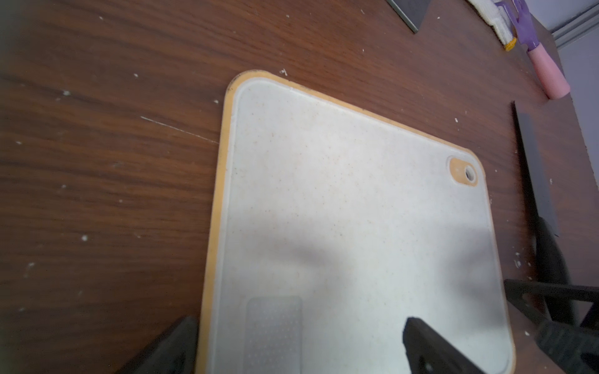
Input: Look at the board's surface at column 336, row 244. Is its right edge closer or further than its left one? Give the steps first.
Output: Normal (right, down, forward): x=0.41, y=-0.24, z=-0.88
Result: Further
